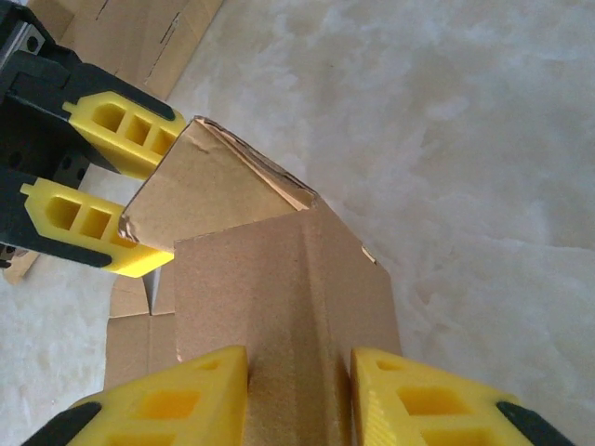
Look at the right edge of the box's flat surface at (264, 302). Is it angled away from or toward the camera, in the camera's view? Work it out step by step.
Normal (right, down, forward): x=-0.44, y=-0.24, z=-0.86
Result: toward

